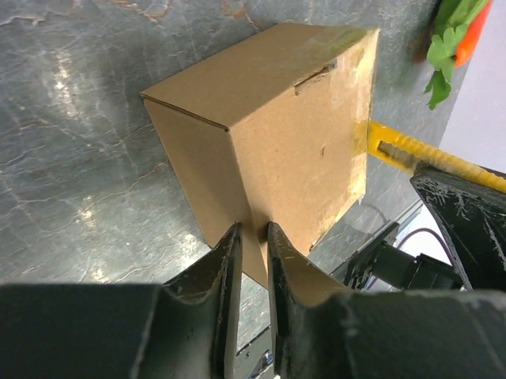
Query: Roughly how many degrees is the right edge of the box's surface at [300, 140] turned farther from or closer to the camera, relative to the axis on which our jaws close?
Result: Farther from the camera by 45 deg.
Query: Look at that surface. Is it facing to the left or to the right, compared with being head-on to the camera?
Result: To the right.
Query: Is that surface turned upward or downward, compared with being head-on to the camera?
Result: Downward.
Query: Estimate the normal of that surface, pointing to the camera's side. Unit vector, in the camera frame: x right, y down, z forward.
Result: (0.71, 0.37, -0.60)
